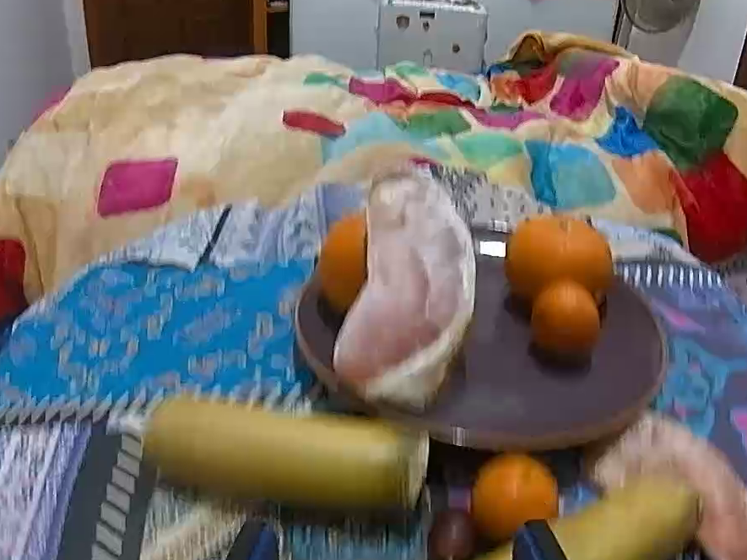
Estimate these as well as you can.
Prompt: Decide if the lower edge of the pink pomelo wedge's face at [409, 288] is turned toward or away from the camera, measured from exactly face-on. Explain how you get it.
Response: Normal (right, down, forward): (-0.06, -0.34, -0.94)
Result: toward

